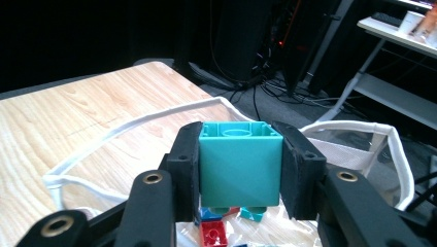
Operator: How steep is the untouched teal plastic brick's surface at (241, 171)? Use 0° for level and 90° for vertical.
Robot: 60 degrees
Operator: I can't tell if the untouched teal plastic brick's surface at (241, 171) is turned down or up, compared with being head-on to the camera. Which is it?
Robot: down
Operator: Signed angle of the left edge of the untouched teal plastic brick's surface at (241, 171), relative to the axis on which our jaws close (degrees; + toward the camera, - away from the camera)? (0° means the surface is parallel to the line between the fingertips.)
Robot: 0
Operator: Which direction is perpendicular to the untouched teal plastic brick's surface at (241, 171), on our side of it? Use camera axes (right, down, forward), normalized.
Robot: [0.00, 0.18, -0.98]
